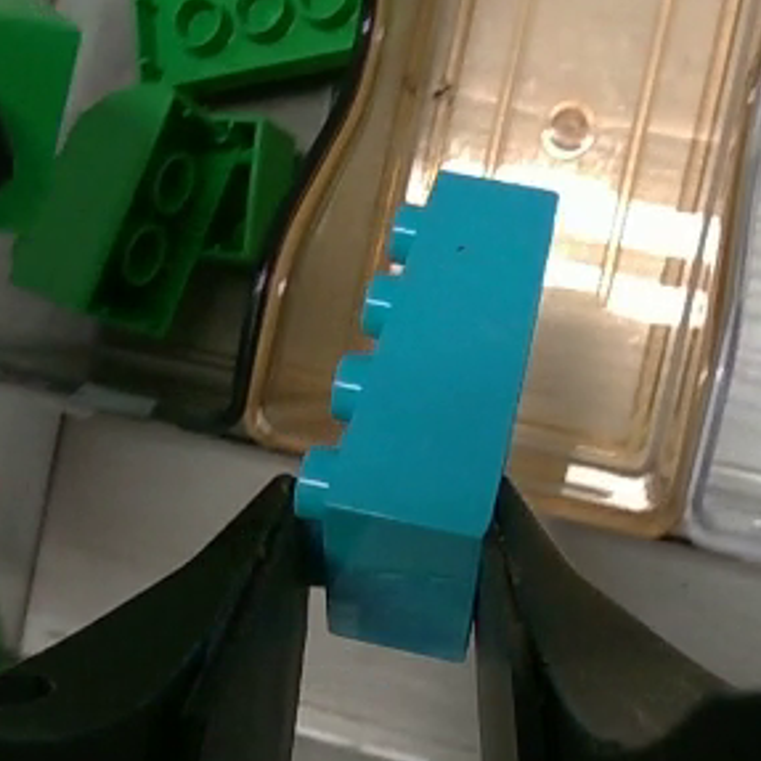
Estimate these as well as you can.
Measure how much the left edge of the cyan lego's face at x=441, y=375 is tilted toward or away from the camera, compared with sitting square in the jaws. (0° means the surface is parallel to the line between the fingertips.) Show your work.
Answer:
Normal (right, down, forward): [0.02, -0.65, -0.76]
Line between the fingertips: [1.00, 0.01, -0.06]
Result: 3 deg toward
